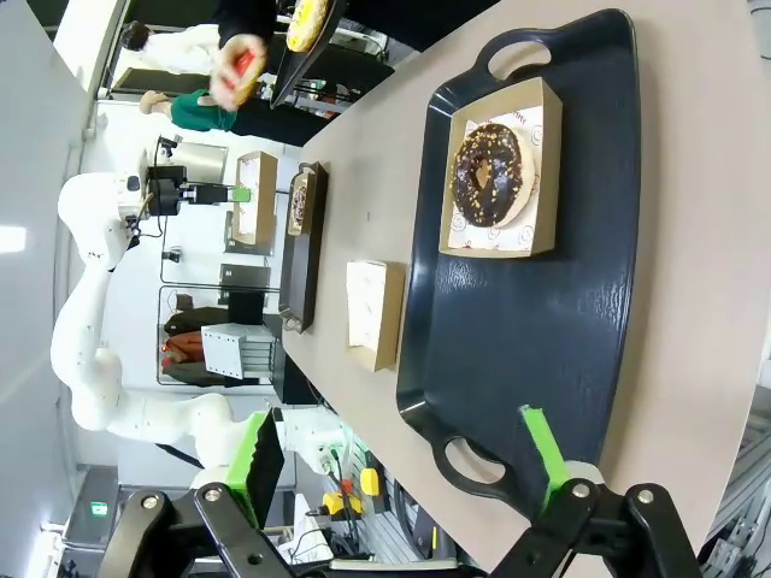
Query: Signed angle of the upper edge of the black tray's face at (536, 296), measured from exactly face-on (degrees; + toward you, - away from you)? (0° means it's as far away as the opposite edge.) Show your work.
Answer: Normal (right, down, forward): [-0.89, -0.07, -0.44]
Result: -5
